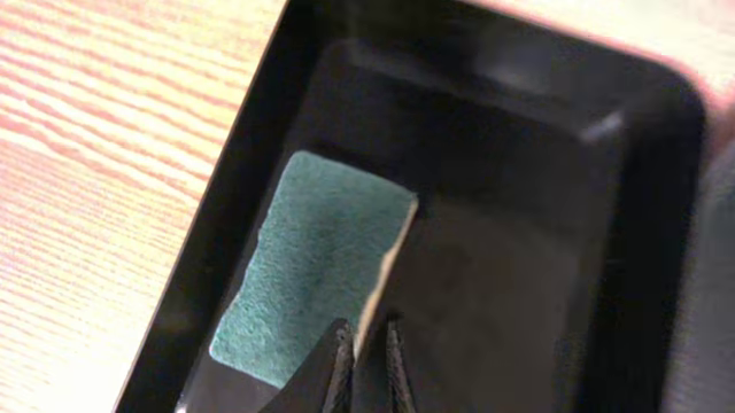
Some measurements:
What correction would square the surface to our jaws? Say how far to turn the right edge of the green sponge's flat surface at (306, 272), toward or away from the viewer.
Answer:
Turn it 3° toward the viewer.
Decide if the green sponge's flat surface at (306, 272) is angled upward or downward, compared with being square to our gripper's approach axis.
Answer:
Upward.
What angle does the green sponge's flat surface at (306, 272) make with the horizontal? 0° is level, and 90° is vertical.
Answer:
2°.
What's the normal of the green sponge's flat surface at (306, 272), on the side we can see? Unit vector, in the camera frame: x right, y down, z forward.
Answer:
x=0.04, y=-0.17, z=-0.98
